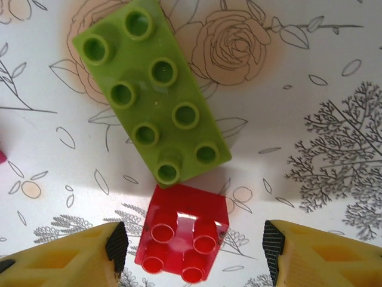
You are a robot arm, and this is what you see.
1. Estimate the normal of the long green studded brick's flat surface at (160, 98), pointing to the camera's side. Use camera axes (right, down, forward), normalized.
x=-0.08, y=0.34, z=-0.94
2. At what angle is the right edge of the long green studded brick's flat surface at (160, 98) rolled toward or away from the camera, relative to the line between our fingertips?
Toward the camera by 4 degrees
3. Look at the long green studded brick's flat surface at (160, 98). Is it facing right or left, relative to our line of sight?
Left
